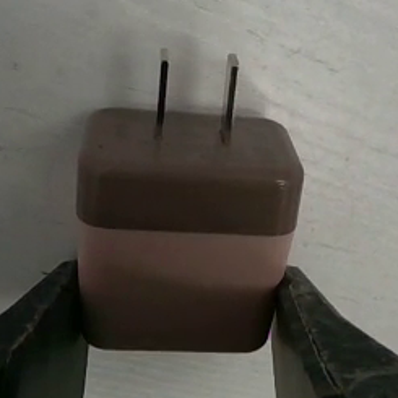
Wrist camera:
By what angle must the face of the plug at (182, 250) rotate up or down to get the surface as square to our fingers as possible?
Turn it down by 20°.

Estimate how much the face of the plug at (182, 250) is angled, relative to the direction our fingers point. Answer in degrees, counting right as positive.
4

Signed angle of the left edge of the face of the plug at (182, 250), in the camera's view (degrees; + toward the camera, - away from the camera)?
2

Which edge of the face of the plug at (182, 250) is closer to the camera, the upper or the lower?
Upper.

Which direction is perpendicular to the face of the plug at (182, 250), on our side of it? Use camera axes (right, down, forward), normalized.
x=0.05, y=0.50, z=-0.87

